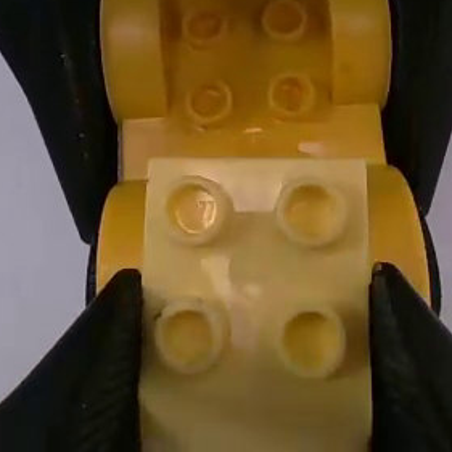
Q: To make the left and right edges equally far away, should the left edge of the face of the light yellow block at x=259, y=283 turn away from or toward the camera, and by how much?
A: turn it 2 degrees toward the camera
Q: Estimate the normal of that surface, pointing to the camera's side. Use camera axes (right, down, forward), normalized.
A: [-0.09, -0.05, -1.00]
